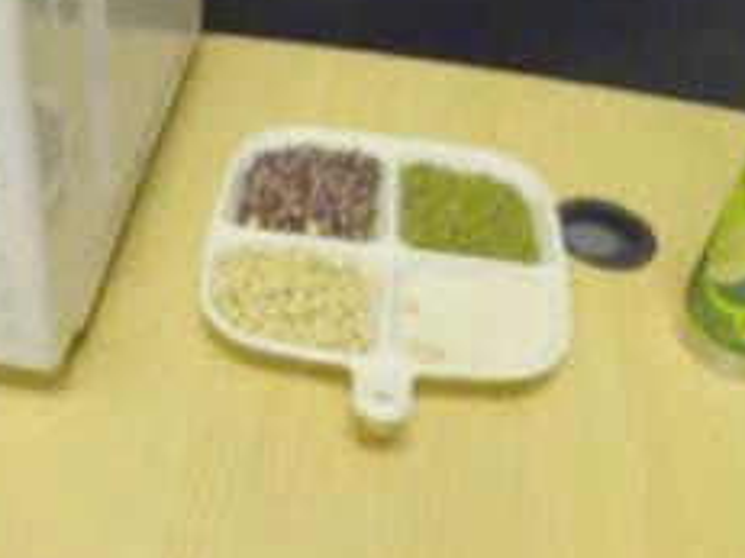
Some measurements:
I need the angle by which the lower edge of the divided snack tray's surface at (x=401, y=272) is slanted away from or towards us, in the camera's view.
49 deg towards.
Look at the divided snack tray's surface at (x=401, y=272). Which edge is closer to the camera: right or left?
Left.
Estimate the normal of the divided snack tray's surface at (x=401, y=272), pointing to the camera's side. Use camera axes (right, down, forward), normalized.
[0.15, -0.74, -0.65]
